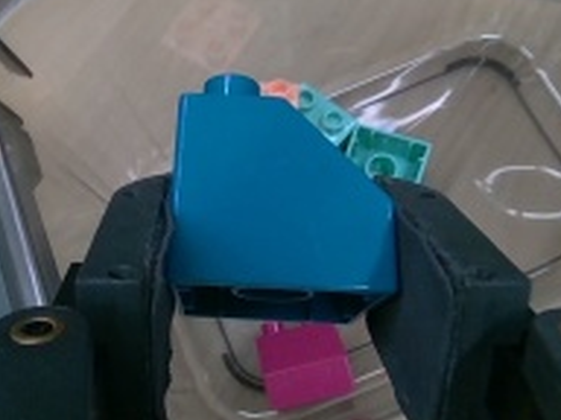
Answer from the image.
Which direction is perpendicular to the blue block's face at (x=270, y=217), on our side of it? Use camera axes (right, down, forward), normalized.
x=0.03, y=-0.47, z=-0.88

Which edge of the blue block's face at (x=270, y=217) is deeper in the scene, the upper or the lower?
Upper

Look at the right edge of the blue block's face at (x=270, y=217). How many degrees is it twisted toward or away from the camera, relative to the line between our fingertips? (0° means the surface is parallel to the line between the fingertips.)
Toward by 3°

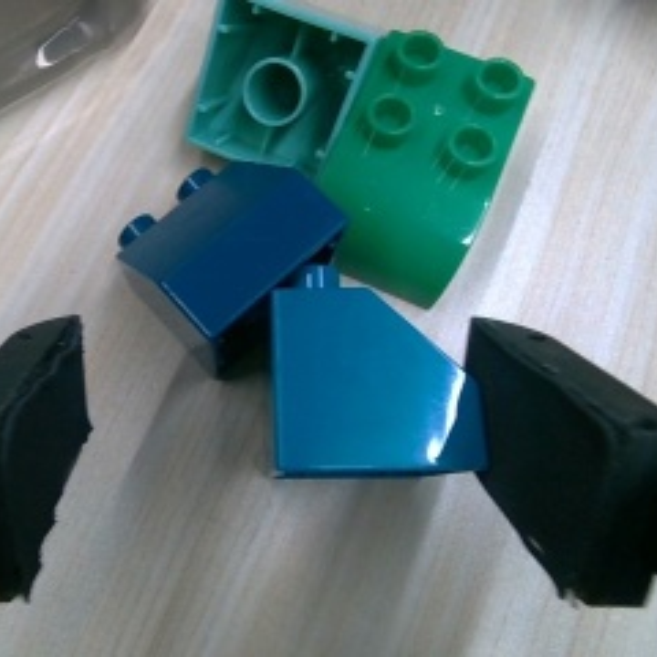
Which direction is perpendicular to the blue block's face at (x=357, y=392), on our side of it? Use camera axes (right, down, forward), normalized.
x=0.16, y=-0.28, z=-0.95

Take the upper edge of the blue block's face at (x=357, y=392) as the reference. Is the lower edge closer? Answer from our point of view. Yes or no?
Yes

